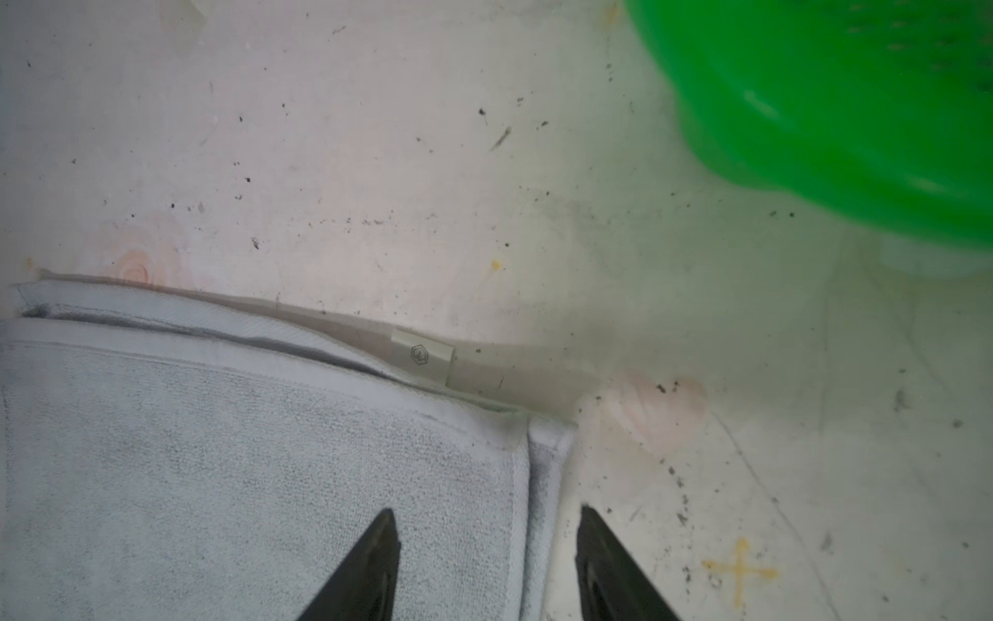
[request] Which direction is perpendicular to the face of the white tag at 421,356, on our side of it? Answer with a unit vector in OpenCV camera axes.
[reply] (-0.18, 0.00, -0.98)
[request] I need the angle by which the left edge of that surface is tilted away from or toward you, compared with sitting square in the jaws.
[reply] away from me by 13 degrees
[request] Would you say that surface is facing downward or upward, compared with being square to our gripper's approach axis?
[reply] upward
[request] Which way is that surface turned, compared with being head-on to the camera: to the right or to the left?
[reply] to the left
